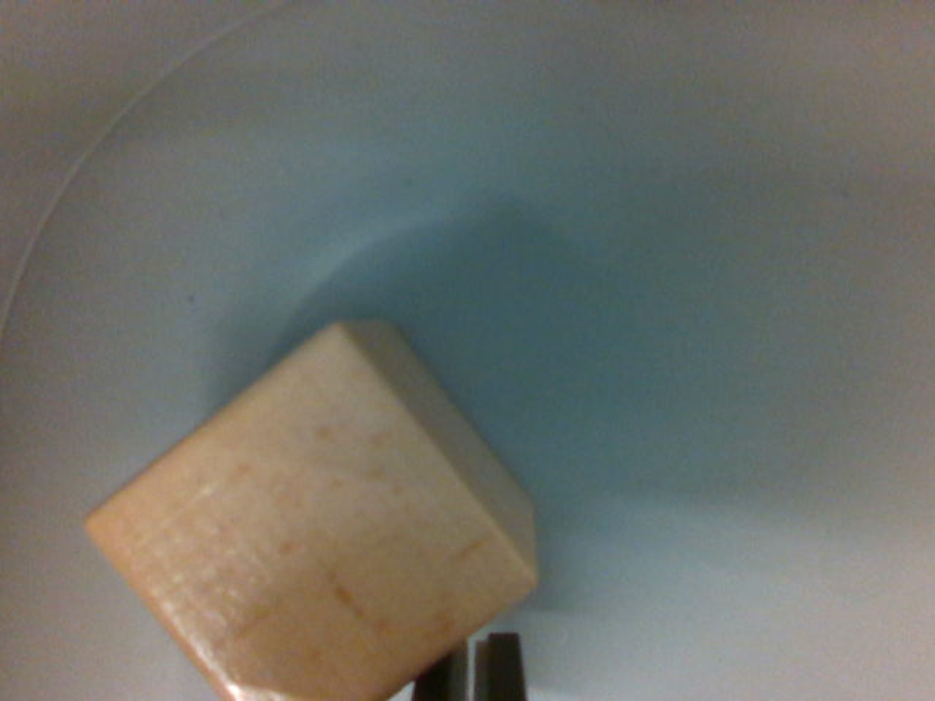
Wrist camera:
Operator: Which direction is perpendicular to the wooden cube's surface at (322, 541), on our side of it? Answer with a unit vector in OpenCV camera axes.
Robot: [-0.05, 0.07, -1.00]
